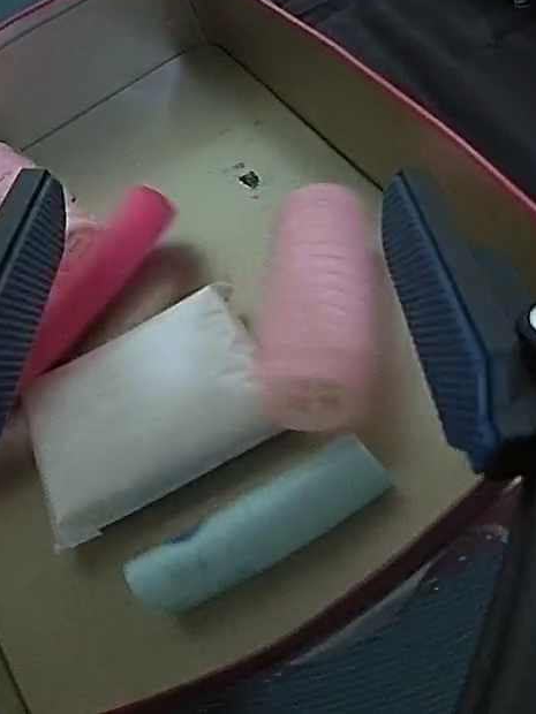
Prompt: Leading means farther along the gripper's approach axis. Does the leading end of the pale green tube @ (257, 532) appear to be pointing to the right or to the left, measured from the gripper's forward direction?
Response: Right.

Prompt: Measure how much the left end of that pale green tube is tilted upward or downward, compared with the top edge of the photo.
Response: Down by 32°.

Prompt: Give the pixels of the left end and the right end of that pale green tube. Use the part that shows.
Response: (137, 601) and (371, 452)

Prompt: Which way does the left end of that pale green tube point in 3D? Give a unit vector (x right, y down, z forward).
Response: x=-0.80, y=0.59, z=-0.07

